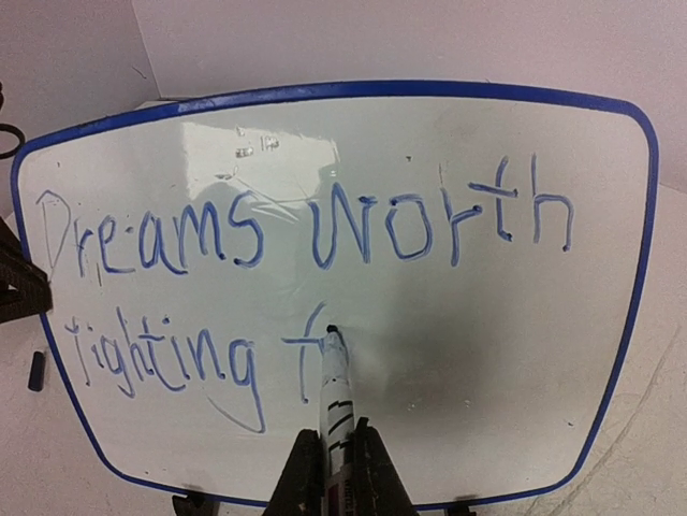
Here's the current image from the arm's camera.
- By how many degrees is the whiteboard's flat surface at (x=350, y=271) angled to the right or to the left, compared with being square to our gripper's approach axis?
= left by 5 deg
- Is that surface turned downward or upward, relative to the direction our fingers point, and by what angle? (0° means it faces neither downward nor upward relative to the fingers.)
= up by 10 deg
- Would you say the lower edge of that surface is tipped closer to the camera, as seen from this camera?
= no
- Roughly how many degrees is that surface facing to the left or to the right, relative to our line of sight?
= left by 3 deg
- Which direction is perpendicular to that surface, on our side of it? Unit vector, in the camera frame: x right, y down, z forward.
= (-0.06, 0.29, -0.96)
